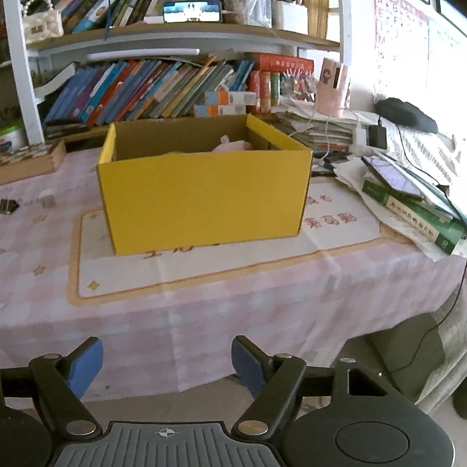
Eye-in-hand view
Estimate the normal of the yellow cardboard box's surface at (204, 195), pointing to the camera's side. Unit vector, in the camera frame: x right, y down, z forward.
x=0.28, y=0.56, z=-0.78
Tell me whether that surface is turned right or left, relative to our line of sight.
right
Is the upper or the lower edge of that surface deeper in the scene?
lower
